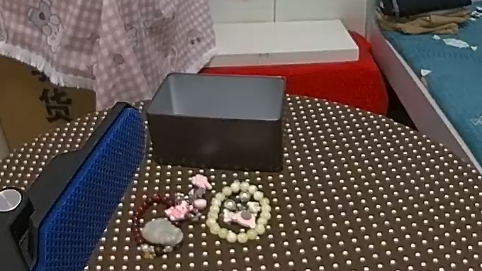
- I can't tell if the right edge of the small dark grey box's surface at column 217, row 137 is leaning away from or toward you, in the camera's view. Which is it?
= Toward.
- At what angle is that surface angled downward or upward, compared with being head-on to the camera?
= 36° down.
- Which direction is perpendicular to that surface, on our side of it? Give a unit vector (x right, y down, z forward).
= [-0.14, 0.57, -0.81]
